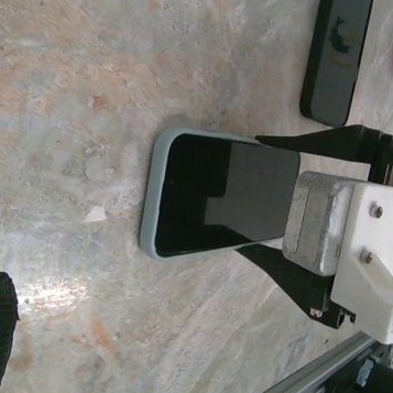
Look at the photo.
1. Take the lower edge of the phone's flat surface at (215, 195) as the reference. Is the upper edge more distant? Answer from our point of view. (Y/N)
N
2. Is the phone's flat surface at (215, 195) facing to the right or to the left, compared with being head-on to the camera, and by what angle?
50° right
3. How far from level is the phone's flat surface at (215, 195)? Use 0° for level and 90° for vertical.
0°
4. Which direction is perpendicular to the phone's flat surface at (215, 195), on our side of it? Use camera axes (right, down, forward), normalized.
x=0.72, y=0.22, z=-0.66
